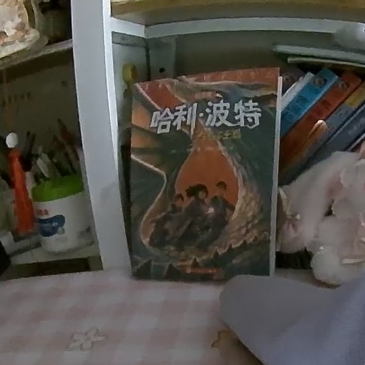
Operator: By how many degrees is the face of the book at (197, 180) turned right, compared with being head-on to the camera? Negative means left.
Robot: -25
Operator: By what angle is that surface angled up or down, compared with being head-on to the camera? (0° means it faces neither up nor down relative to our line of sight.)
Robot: 2 degrees up.
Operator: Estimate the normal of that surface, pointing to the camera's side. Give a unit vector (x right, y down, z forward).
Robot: (-0.45, -0.03, -0.89)
